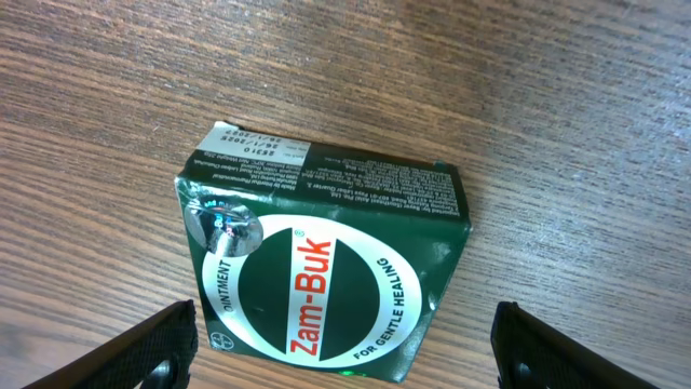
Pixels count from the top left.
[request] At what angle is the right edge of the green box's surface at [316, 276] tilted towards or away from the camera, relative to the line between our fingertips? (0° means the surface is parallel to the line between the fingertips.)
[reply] towards by 4 degrees
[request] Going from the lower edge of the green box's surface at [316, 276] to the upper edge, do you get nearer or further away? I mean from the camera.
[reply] nearer
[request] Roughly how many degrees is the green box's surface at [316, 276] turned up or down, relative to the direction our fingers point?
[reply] down by 3 degrees
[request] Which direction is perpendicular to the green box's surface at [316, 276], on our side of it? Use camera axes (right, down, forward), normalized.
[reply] (-0.07, 0.48, -0.88)
